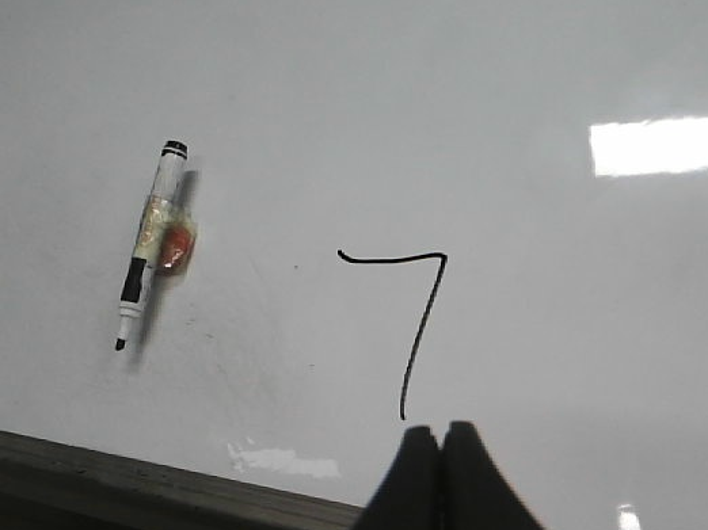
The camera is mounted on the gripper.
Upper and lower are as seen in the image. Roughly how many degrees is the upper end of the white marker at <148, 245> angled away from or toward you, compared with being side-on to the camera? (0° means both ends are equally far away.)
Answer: away by 8°
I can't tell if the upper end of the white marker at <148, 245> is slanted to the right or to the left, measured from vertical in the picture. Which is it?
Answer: right
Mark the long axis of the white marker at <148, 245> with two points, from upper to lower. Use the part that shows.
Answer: <177, 141> and <118, 350>
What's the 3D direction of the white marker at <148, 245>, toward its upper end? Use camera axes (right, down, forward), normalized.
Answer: x=0.22, y=-0.96, z=0.18
